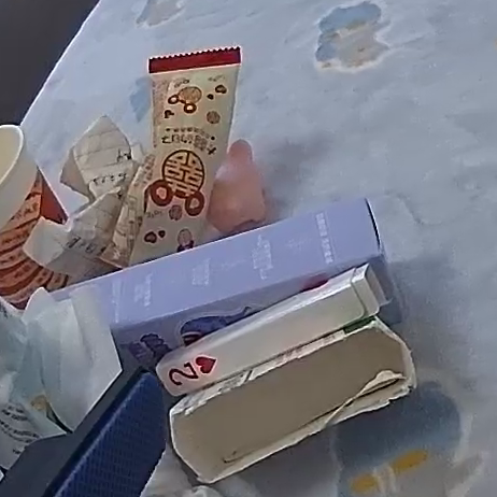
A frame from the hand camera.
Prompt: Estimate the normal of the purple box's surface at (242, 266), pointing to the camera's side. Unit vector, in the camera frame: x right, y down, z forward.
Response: (-0.35, -0.61, -0.71)

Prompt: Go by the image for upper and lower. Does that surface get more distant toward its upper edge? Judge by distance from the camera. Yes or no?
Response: Yes.

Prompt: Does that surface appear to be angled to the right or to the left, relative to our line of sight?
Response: Left.

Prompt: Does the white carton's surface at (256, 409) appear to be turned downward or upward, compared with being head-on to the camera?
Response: Down.

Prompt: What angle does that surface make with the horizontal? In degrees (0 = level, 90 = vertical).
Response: 55°.

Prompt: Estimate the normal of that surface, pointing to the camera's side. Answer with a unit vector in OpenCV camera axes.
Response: (0.06, 0.13, -0.99)

